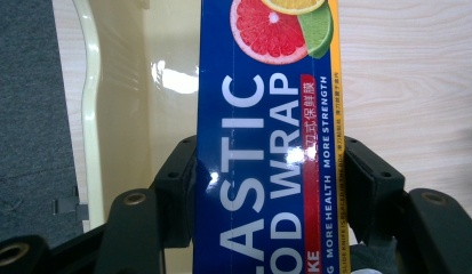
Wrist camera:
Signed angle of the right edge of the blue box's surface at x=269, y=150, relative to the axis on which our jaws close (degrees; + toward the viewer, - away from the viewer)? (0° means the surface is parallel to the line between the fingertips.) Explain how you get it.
Normal (right, down, forward): x=0.02, y=-0.14, z=-0.99
Line between the fingertips: x=1.00, y=0.00, z=-0.03
Result: -2
